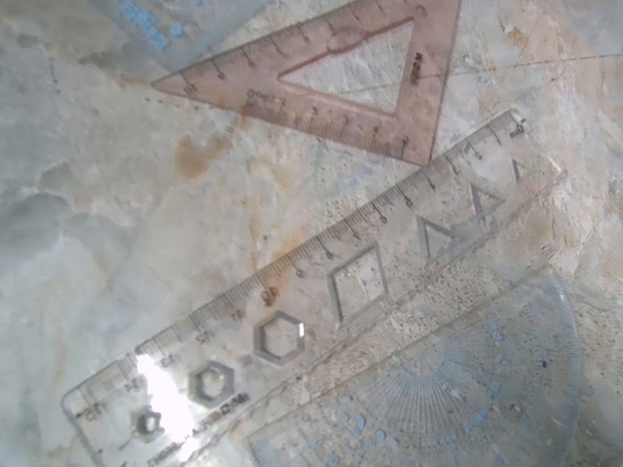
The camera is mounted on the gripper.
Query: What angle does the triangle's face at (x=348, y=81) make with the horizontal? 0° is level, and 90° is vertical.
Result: 4 degrees.
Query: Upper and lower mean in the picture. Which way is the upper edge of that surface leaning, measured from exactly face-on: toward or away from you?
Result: Away.
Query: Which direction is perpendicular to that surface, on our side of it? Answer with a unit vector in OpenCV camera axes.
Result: [-0.16, -0.37, -0.91]
